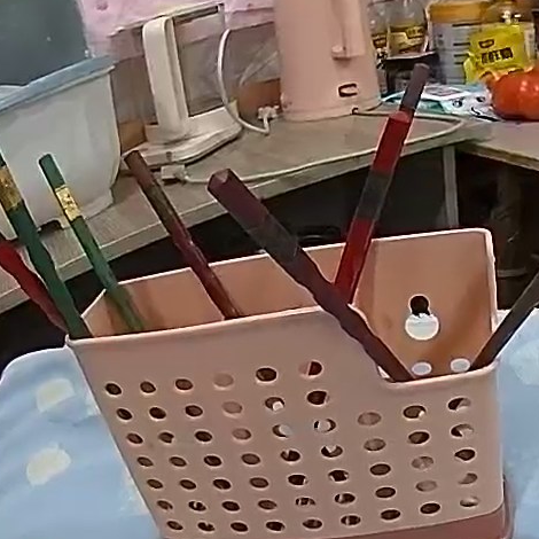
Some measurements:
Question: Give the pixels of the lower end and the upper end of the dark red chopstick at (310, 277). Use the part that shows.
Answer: (406, 383) and (214, 174)

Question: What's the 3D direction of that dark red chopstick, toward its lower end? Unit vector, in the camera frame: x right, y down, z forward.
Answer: (0.55, 0.56, 0.63)

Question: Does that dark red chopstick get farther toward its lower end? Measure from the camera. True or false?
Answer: true

